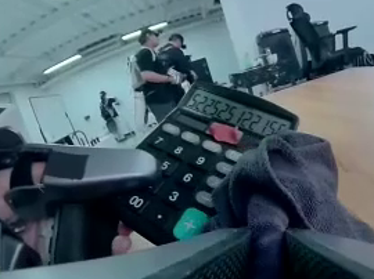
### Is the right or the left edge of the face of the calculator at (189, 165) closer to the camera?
the right edge

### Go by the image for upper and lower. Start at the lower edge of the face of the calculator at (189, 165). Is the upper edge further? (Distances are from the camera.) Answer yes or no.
yes

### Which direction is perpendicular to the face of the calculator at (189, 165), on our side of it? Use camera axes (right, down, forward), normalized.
x=-0.16, y=-0.63, z=-0.76

